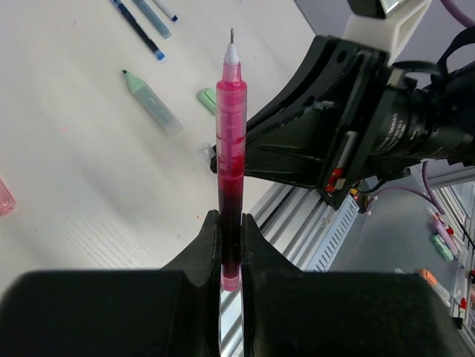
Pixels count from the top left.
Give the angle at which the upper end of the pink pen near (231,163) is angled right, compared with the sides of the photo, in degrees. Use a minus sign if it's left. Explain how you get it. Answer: Ends: upper (231,29); lower (231,290)
Result: 0
